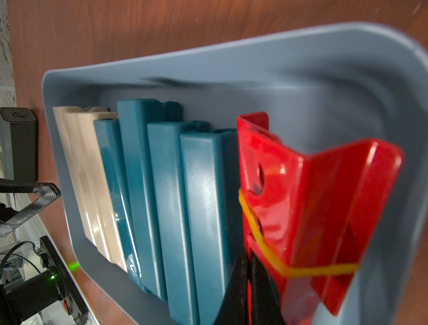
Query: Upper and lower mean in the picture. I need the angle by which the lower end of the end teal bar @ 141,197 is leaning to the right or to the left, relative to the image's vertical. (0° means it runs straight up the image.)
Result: right by 7 deg
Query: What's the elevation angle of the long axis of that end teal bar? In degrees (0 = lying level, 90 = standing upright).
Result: 0 deg
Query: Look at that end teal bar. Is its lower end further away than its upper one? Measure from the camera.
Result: yes
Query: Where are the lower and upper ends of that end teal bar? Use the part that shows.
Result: 155,305 and 130,97
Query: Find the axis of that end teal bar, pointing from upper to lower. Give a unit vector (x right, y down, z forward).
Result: x=0.03, y=0.97, z=0.23
